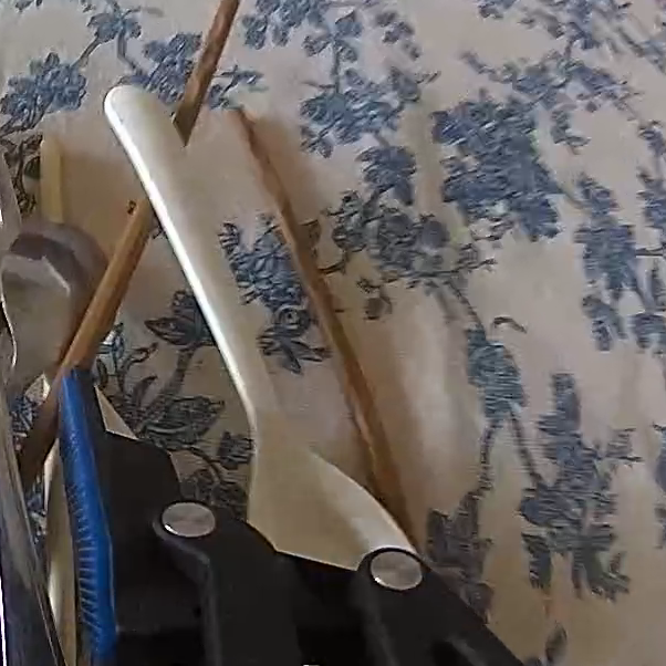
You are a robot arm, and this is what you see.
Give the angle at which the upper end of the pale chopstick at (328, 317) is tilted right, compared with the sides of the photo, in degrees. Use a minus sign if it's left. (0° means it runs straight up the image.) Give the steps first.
Ends: upper (235, 109); lower (401, 530)
Result: -21
